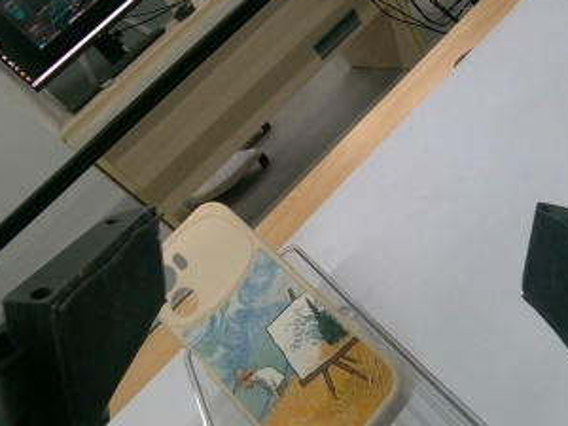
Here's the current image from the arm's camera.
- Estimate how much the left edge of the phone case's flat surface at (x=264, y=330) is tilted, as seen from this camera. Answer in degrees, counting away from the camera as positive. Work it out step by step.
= Normal (right, down, forward): (-0.18, -0.26, -0.95)
Result: 13
